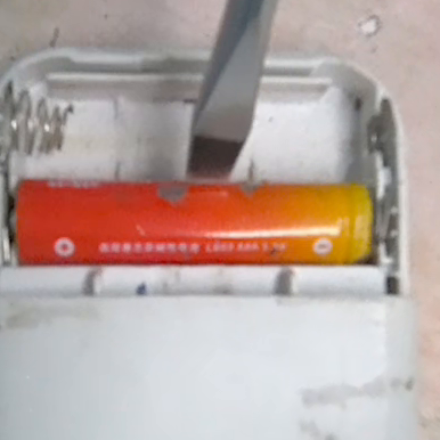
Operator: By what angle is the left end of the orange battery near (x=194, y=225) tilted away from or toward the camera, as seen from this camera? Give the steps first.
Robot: Ends: left (x=15, y=222); right (x=373, y=228)
Axis, right to left (right, down, forward): x=-1.00, y=-0.02, z=-0.08
Result: 3 degrees toward the camera.
